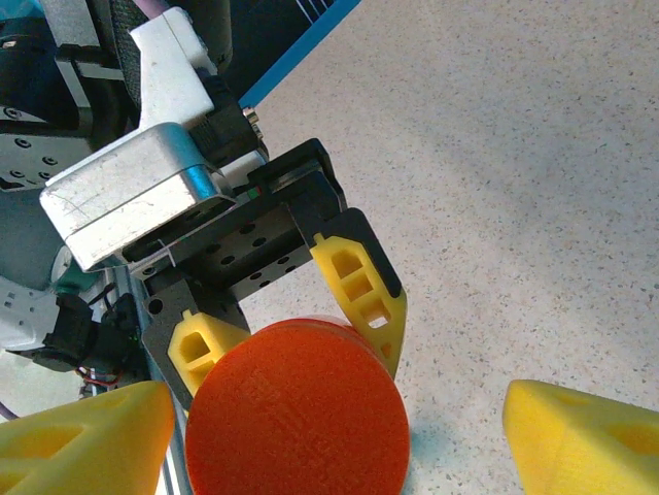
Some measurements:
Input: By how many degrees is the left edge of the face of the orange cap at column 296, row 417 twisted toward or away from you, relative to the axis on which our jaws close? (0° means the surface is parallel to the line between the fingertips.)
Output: toward by 2°
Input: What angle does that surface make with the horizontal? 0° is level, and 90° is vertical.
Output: 37°
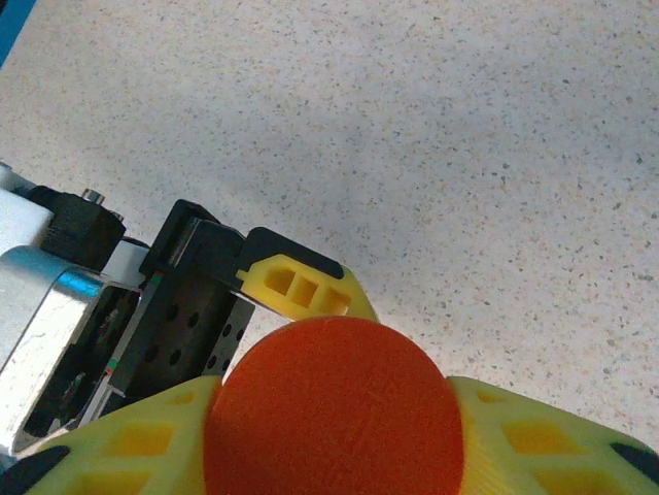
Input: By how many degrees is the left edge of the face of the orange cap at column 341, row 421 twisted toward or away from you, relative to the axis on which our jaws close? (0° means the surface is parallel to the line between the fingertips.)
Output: toward by 5°
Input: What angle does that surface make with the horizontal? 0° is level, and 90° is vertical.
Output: 27°
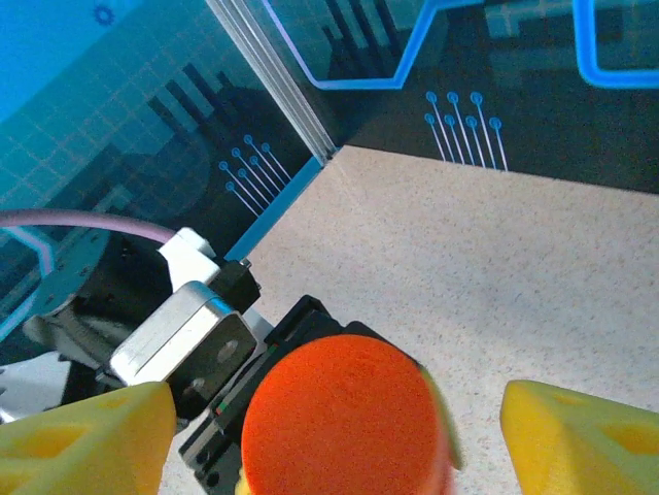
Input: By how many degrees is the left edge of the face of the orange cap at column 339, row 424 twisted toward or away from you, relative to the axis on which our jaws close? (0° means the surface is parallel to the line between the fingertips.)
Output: away by 10°
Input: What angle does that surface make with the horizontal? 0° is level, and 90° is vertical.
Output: 18°
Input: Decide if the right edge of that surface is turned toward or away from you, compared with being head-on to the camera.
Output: toward
